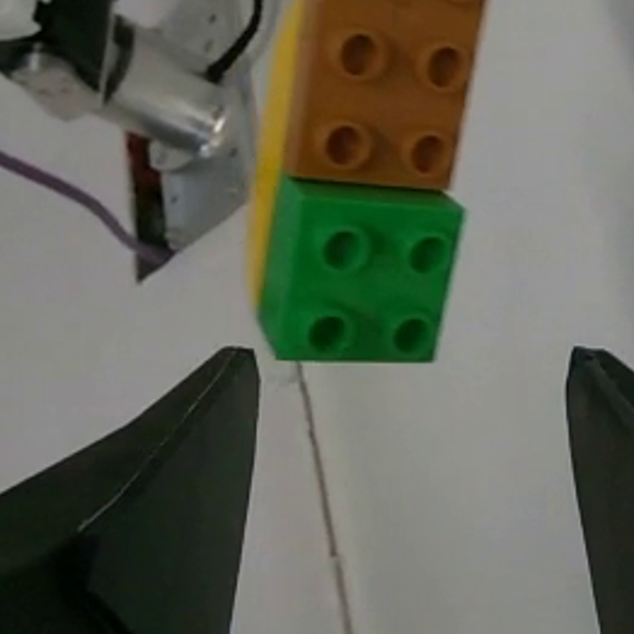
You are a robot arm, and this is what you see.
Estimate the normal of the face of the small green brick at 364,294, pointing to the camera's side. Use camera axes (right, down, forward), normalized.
x=0.16, y=0.39, z=-0.91
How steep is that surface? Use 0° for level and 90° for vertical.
65°
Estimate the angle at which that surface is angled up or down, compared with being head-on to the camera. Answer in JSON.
{"direction": "down", "degrees": 22}
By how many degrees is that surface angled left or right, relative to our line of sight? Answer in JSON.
{"direction": "right", "degrees": 12}
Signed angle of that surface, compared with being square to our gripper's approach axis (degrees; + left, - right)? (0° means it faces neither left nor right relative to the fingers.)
-17
